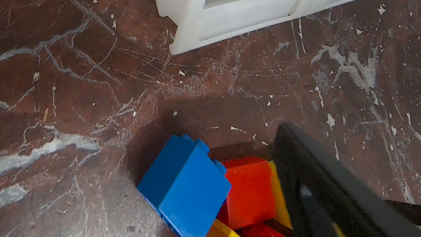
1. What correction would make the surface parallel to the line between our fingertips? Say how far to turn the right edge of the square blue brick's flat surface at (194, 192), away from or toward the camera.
Turn it 21 degrees toward the camera
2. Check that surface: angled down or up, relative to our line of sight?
Down
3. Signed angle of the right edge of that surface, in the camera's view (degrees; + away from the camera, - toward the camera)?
33
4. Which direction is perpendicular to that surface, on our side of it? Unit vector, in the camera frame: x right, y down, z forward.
x=0.58, y=0.10, z=-0.81
